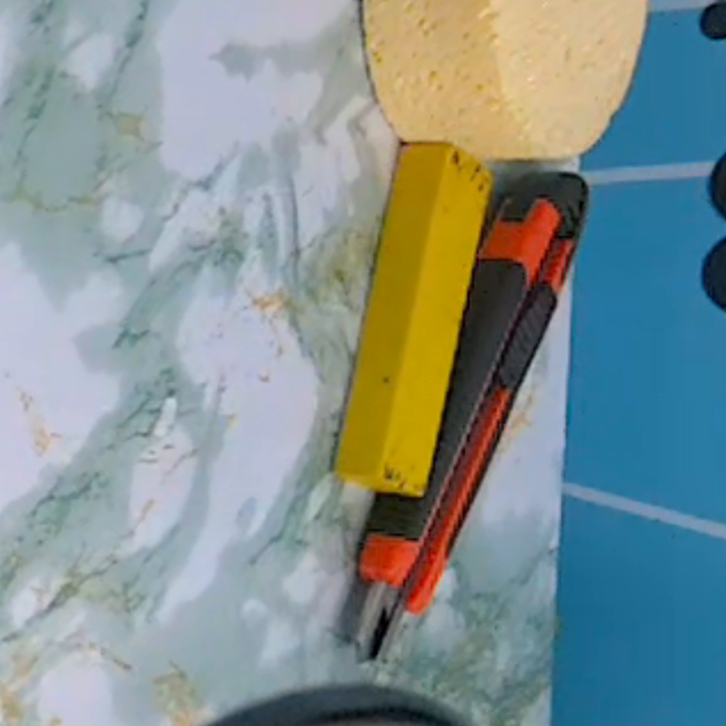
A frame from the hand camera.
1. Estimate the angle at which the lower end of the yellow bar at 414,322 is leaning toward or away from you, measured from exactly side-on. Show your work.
Ends: lower 379,493; upper 450,145
Axis, upper to lower (right, down, forward): (-0.17, 0.98, -0.13)
Result: Toward by 9°.
